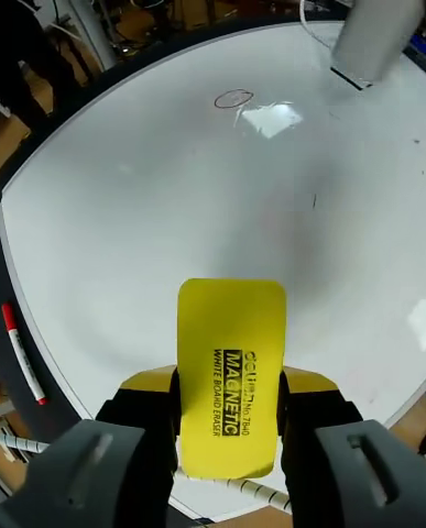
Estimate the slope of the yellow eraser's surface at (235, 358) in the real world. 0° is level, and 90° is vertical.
14°
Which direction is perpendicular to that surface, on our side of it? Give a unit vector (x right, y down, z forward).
x=0.01, y=-0.32, z=-0.95
